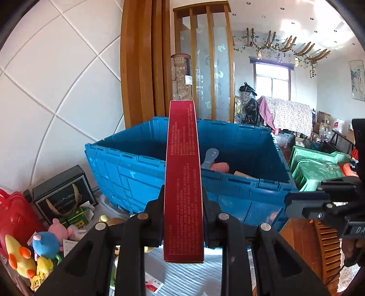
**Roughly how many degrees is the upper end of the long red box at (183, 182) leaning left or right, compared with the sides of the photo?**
0°

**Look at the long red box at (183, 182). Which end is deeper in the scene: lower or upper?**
the upper end

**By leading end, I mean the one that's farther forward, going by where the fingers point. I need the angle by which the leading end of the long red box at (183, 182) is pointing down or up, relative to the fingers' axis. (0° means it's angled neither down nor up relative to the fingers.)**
44° up

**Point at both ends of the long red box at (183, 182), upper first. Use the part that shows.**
(182, 100) and (182, 263)

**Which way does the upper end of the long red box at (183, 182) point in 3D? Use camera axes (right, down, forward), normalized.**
[0.00, -0.84, 0.54]

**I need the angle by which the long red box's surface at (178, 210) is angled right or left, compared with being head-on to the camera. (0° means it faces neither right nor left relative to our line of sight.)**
9° left

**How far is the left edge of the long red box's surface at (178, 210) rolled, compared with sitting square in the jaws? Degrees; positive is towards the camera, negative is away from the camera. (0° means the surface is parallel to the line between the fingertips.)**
-8

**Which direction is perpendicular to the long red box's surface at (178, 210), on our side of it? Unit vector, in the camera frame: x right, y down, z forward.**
[-0.13, -0.54, -0.83]

